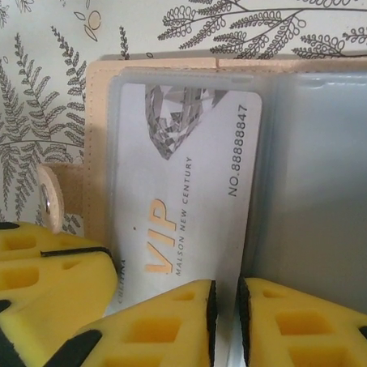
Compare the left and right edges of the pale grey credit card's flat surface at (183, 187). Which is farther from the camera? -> Left
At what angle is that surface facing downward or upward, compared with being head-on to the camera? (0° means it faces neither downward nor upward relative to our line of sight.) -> Down by 9 deg
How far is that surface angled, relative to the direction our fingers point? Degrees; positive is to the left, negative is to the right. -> 34
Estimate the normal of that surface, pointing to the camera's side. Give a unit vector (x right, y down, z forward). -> x=-0.63, y=0.11, z=-0.77
